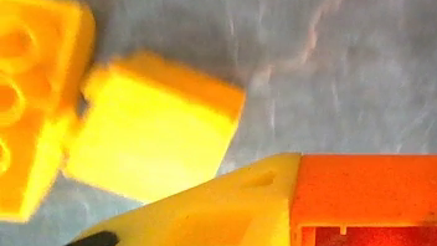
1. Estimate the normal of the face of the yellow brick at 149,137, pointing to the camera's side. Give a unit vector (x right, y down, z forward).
[-0.10, 0.30, -0.95]
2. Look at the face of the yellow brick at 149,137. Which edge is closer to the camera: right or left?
right
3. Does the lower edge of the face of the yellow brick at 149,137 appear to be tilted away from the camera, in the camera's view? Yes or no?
yes
